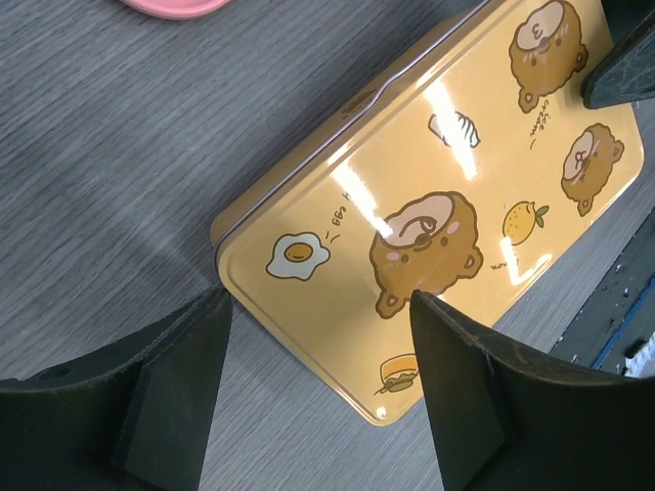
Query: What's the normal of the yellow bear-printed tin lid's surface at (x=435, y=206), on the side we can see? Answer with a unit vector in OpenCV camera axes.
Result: [0.34, 0.26, -0.90]
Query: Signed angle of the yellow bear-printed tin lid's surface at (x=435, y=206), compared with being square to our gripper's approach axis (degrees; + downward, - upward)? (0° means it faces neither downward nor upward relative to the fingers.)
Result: -34
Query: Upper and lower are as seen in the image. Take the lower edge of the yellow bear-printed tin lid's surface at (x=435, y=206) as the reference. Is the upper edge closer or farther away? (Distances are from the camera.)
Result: Closer
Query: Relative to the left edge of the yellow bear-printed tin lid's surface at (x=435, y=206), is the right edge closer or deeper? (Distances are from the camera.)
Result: Deeper
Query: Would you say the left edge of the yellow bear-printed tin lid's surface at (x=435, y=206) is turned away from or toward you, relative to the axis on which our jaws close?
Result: Toward
